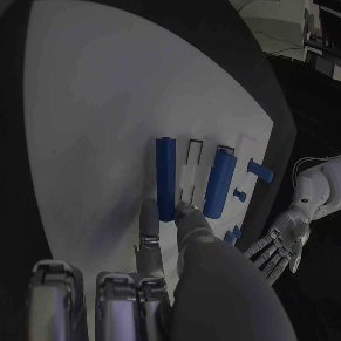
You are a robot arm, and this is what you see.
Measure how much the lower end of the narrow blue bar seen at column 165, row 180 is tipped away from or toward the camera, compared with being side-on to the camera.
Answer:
21° away from the camera.
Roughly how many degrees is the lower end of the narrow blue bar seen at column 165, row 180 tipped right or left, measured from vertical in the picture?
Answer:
0°.
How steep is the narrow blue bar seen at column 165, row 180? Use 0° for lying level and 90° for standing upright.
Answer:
2°.
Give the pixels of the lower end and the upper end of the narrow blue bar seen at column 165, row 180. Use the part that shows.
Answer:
column 165, row 222 and column 165, row 137
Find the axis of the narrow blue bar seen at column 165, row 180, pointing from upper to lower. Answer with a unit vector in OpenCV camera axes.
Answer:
x=-0.01, y=0.96, z=0.29
